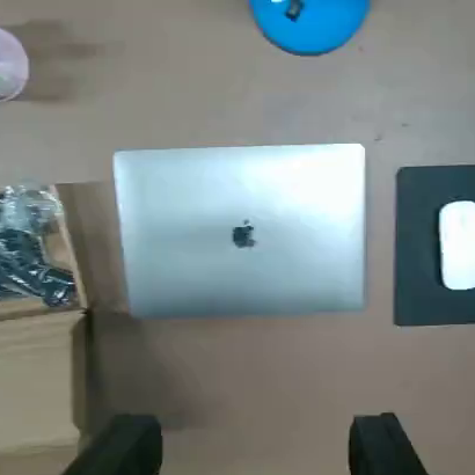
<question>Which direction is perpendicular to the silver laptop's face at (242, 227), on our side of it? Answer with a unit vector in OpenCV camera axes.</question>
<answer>[-0.09, 0.13, -0.99]</answer>
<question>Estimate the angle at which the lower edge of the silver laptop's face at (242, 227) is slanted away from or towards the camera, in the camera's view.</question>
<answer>Away by 6 degrees</answer>
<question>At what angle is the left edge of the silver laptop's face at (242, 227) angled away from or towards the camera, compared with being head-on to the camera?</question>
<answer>Away by 5 degrees</answer>
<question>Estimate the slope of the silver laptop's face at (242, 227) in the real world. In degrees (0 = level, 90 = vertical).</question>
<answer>0 degrees</answer>
